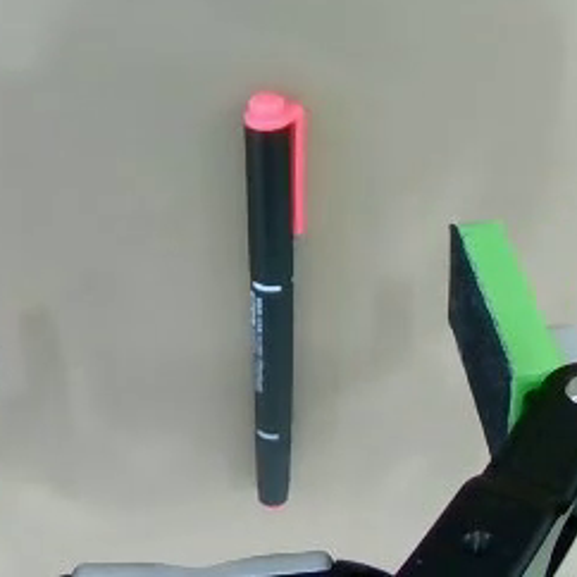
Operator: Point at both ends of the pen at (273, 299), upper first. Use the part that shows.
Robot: (270, 91) and (273, 506)
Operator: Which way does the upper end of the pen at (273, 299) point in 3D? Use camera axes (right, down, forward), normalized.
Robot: [0.00, -0.81, -0.59]
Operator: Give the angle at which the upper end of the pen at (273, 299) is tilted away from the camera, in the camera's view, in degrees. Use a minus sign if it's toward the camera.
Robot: -40
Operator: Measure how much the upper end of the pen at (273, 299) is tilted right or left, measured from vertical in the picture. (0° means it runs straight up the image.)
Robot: 0 deg
